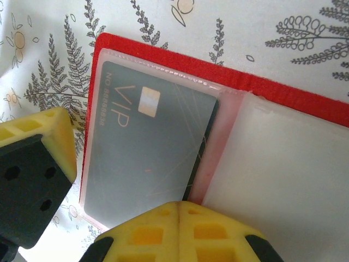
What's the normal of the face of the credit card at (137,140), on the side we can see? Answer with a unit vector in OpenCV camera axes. x=-0.47, y=0.19, z=-0.86
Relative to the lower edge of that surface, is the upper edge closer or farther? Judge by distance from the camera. Closer.
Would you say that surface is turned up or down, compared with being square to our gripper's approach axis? Up.
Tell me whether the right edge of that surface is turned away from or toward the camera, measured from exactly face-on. Toward.
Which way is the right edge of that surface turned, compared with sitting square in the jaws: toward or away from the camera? Toward.
